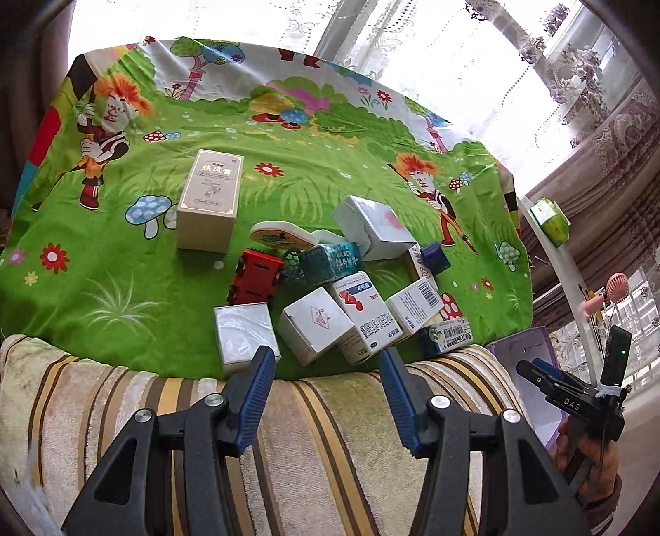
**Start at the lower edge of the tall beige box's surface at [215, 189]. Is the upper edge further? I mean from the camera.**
yes

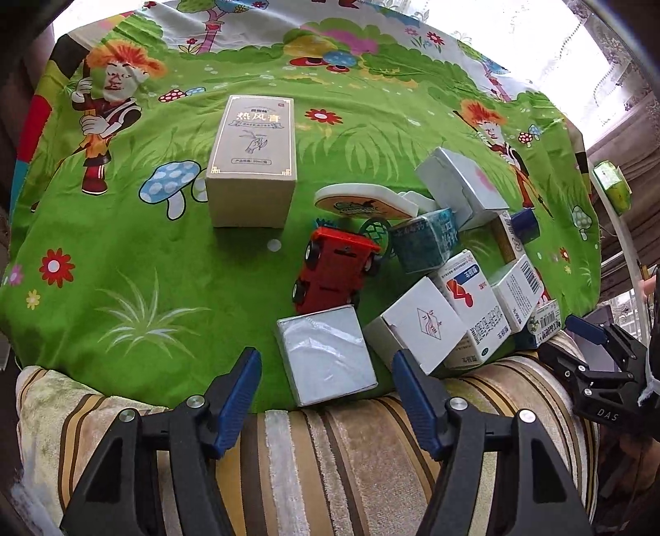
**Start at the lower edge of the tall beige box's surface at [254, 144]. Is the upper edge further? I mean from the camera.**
yes

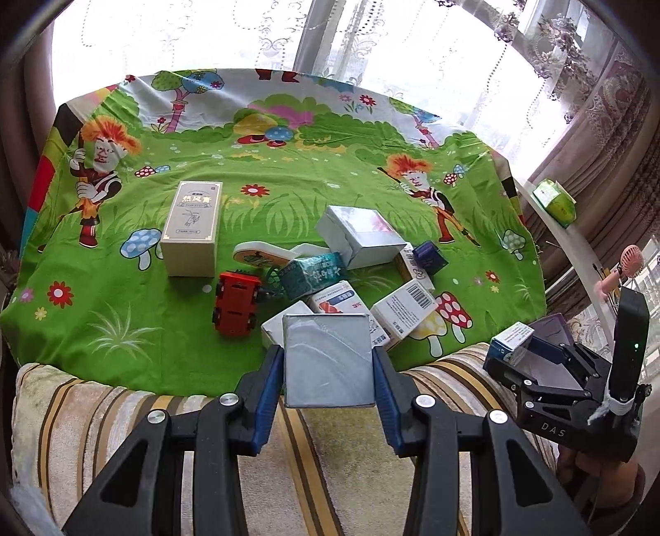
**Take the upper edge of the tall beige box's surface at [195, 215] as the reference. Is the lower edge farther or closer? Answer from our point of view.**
closer

